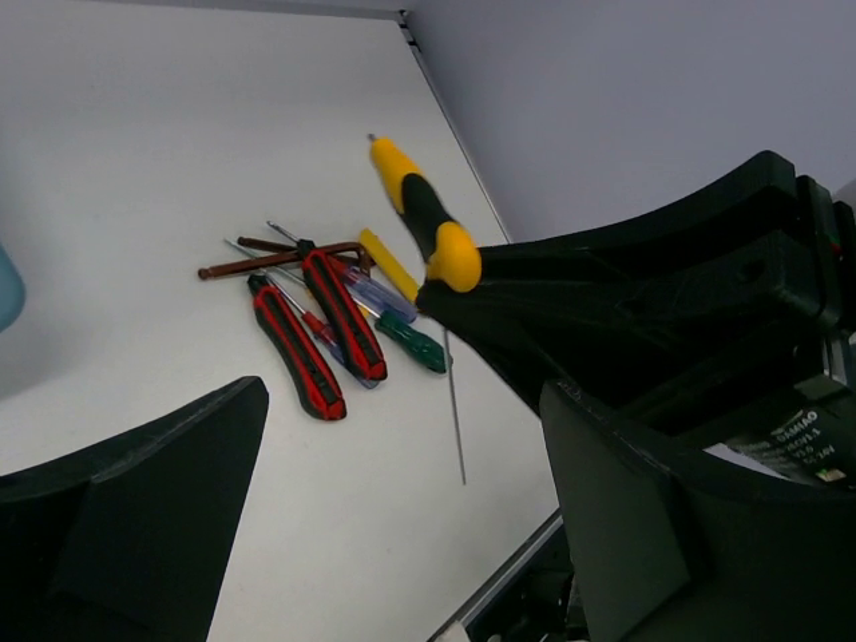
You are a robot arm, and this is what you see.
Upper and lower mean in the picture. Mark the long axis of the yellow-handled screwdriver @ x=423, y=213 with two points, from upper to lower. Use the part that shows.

x=371, y=133 and x=473, y=288

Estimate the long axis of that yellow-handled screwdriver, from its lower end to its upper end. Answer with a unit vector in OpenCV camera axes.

(-0.43, -0.75, 0.51)

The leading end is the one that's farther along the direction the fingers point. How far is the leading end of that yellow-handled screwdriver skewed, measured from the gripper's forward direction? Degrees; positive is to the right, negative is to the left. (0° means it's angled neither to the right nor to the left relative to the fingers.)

-25

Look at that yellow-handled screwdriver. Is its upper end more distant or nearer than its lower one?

more distant

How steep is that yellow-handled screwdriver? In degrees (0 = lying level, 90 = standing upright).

24 degrees

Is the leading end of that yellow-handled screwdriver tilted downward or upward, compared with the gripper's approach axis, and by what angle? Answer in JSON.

{"direction": "up", "degrees": 6}

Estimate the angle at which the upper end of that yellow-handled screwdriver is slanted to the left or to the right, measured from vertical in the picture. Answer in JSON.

{"direction": "left", "degrees": 33}

